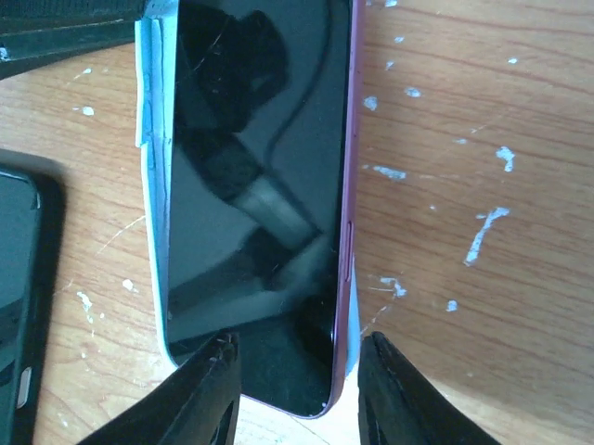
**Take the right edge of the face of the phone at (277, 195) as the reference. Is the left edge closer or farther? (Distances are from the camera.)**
farther

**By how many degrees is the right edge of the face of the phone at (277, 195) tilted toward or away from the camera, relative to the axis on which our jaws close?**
22 degrees toward the camera

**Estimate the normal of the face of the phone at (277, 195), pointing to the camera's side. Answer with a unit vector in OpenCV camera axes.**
[-0.39, 0.01, -0.92]

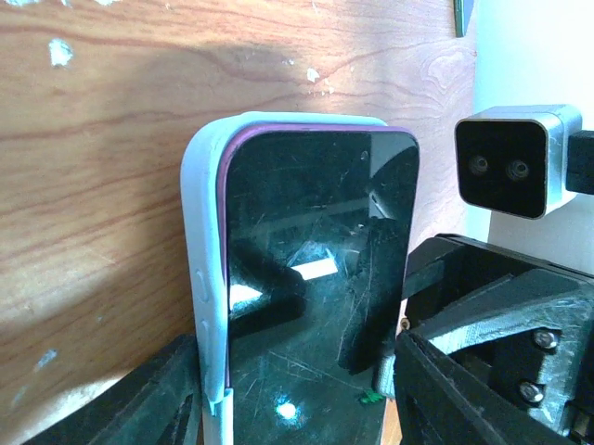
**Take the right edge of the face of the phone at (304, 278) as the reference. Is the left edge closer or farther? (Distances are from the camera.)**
closer

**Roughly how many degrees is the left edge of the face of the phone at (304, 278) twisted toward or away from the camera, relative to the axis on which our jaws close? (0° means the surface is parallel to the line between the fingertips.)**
40 degrees toward the camera

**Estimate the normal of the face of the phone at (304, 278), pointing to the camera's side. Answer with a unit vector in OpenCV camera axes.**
[0.64, 0.25, -0.73]

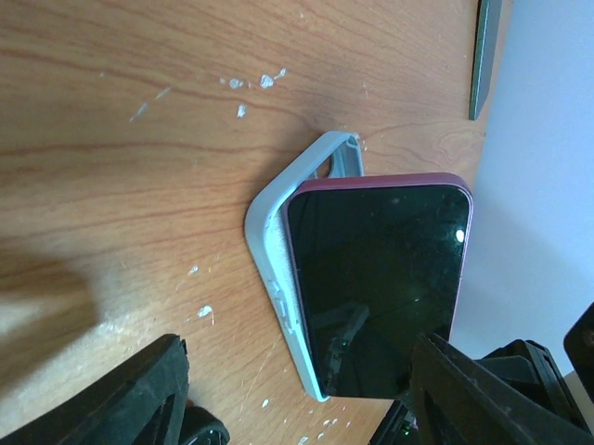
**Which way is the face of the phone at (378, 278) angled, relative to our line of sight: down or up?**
down

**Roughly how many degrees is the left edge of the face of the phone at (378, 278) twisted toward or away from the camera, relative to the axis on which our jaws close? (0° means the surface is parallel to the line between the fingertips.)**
5 degrees away from the camera

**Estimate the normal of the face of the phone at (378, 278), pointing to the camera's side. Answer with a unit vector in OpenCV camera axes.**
[-0.10, 0.56, -0.82]

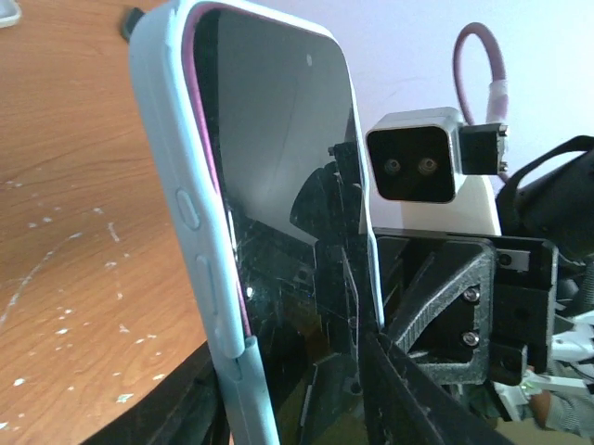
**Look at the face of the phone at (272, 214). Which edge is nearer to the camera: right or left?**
the left edge

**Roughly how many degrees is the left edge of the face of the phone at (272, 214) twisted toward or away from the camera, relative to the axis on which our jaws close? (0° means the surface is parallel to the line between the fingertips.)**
55 degrees toward the camera

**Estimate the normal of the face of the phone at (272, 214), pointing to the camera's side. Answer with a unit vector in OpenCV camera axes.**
[0.82, 0.00, -0.58]

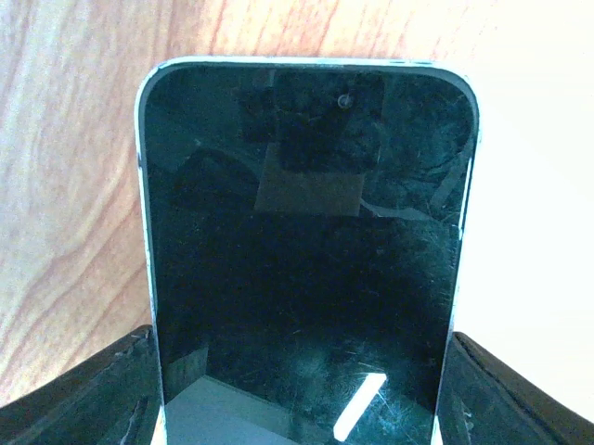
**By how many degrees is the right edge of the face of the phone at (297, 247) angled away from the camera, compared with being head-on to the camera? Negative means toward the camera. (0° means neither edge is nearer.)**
-1

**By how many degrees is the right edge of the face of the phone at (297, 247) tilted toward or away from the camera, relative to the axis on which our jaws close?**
0 degrees

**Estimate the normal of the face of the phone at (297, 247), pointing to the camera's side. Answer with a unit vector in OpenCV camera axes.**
[-0.02, 0.23, -0.97]

